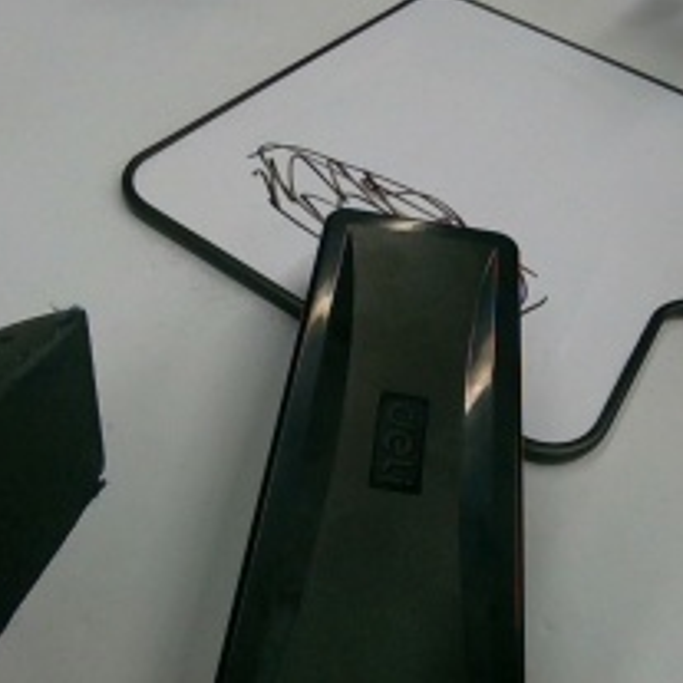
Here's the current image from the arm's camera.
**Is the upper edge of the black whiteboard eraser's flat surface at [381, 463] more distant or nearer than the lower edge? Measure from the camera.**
More distant

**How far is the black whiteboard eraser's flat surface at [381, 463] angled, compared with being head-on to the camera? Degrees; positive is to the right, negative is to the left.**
10

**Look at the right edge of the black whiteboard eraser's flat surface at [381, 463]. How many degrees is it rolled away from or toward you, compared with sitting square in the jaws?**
Away by 9°

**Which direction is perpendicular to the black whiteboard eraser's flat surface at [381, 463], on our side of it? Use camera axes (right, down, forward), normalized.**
[0.12, -0.58, -0.80]

